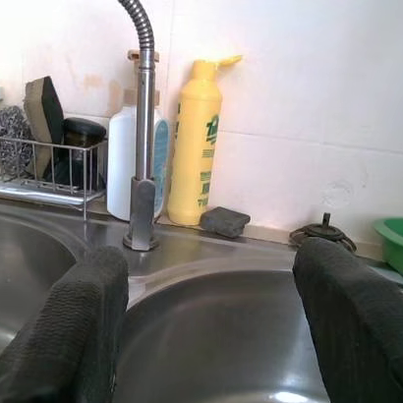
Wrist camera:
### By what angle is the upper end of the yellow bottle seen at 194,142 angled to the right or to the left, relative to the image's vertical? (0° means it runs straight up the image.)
to the right by 7 deg

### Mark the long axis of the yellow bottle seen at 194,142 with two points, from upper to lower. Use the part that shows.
205,51 and 184,225

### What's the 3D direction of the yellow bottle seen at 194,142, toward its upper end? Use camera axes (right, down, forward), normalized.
(0.13, -0.96, -0.23)

